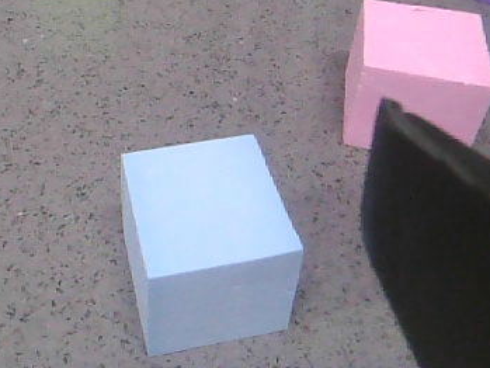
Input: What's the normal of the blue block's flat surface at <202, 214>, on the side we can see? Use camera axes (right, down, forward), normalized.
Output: (0.10, -0.62, -0.78)
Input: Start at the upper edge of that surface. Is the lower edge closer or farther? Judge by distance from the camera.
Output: closer
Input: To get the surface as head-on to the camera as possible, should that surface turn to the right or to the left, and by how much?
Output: turn it left by 4°
